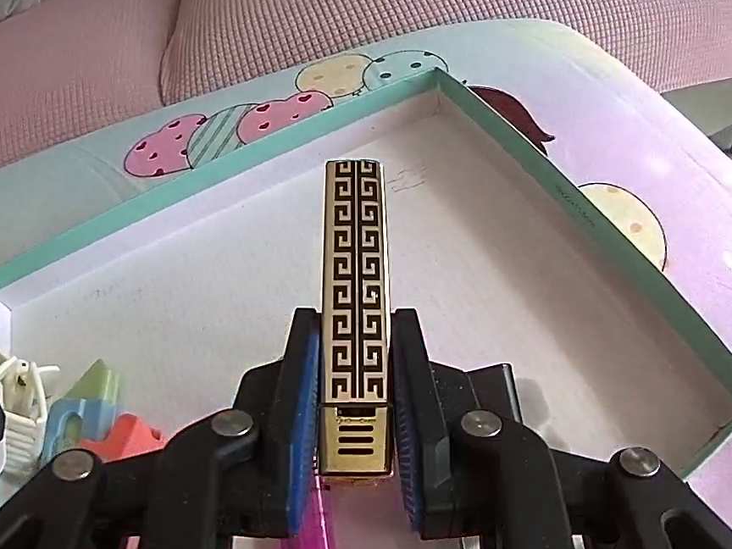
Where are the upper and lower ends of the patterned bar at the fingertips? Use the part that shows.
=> <359, 158> and <352, 478>
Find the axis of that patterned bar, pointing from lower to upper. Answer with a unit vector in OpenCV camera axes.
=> (0.01, -0.89, 0.45)
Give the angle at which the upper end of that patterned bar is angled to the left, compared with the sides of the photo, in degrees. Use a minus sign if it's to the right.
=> -1
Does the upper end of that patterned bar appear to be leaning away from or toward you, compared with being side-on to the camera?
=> away
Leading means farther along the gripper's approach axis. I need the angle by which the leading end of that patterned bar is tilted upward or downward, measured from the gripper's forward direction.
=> up by 39 degrees
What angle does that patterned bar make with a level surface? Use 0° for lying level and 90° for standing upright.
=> 9 degrees
